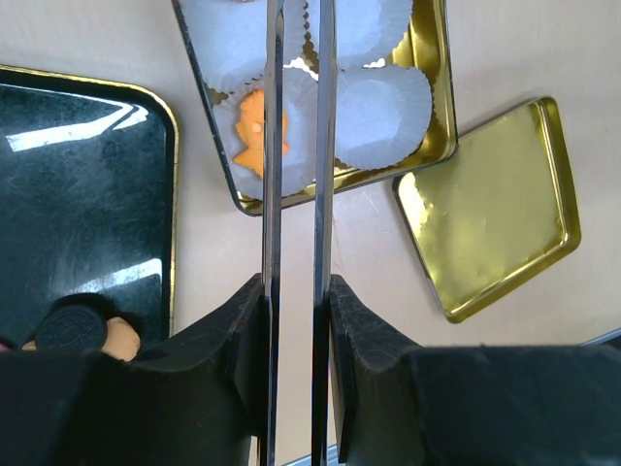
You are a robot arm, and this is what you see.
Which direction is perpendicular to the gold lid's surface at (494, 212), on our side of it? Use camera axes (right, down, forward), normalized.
x=0.26, y=0.28, z=-0.92
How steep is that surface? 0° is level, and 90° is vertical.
1°
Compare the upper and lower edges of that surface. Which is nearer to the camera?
The upper edge
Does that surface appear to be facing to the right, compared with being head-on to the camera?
Yes
